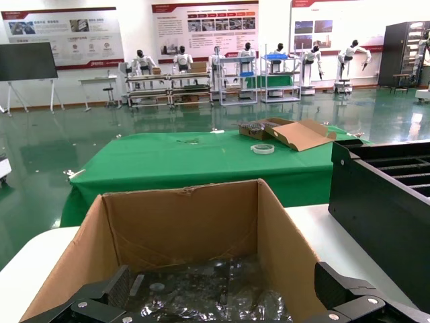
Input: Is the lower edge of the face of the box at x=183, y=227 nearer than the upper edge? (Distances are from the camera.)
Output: no
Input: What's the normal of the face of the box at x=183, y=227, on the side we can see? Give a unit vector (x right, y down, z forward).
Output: x=0.10, y=0.36, z=-0.93
